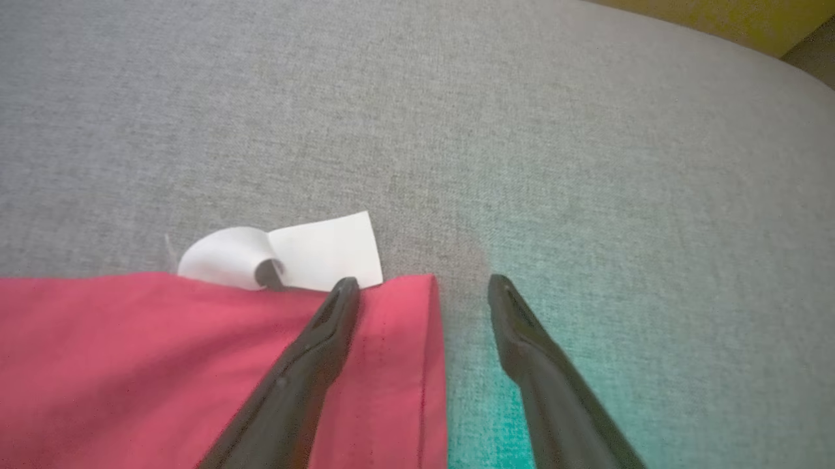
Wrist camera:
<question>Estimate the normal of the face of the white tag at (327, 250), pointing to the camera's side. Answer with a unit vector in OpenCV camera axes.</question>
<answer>[0.13, -0.42, -0.90]</answer>
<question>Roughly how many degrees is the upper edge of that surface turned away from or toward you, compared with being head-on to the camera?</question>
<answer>22° away</answer>
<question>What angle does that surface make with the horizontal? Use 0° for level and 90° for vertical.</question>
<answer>1°</answer>
